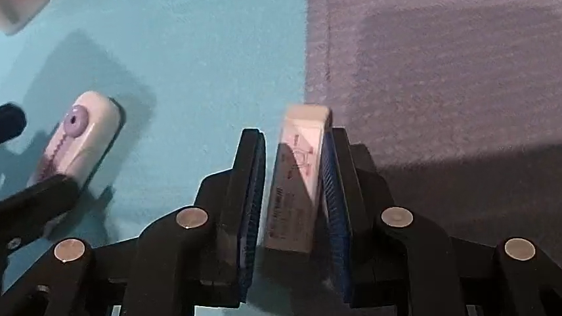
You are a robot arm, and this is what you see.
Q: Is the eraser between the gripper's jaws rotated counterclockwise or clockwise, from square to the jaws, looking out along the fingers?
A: clockwise
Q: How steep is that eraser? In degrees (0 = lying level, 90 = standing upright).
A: 0 degrees
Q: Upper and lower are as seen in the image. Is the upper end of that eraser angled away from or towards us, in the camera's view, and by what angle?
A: away from us by 8 degrees
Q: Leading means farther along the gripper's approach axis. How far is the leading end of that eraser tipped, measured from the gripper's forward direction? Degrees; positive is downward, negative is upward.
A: -47
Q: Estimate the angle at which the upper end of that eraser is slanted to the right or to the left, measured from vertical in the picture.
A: to the right by 8 degrees
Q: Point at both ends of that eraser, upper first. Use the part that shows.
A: column 307, row 103 and column 285, row 251
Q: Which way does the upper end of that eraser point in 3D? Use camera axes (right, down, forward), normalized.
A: (0.15, -0.97, 0.18)
